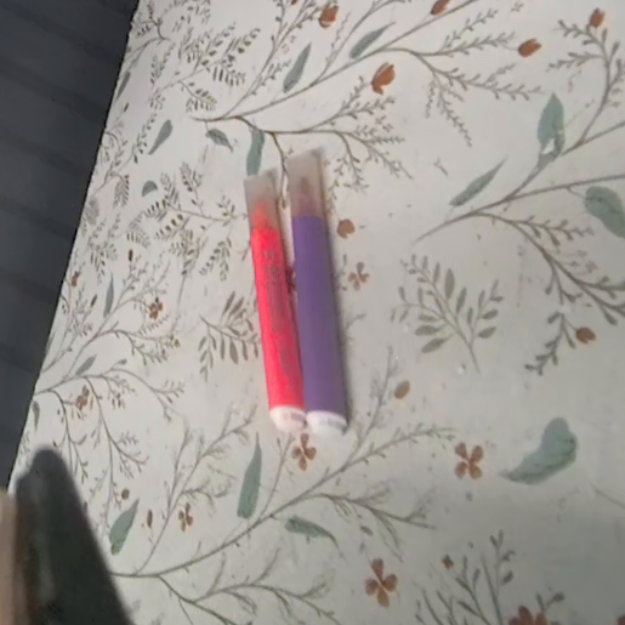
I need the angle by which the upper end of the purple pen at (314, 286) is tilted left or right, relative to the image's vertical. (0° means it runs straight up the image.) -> 5° left
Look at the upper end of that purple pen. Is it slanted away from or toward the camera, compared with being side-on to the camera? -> Away from the camera
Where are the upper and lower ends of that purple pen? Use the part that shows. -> (302, 151) and (328, 432)
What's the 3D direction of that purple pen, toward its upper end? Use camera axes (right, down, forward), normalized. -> (-0.03, -0.87, 0.50)
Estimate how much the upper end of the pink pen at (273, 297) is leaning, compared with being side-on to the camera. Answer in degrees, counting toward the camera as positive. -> -36
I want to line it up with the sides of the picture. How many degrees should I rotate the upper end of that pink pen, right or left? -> Turn it 7° right
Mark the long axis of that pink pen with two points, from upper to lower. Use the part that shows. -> (258, 173) and (290, 432)
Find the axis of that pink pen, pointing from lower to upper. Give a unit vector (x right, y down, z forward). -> (-0.09, -0.82, 0.57)
